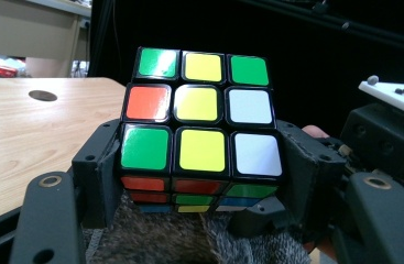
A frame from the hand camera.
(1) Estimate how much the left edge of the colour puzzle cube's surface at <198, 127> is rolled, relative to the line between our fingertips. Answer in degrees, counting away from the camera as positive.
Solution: 1
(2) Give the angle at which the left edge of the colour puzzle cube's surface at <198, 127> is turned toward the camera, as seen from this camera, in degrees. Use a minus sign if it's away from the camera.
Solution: 5
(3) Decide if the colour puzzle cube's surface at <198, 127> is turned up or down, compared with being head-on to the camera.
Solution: up
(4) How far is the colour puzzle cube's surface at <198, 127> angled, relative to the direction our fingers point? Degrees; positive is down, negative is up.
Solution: -42
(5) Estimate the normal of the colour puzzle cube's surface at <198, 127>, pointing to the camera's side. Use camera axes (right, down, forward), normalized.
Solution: (0.10, -0.42, -0.90)
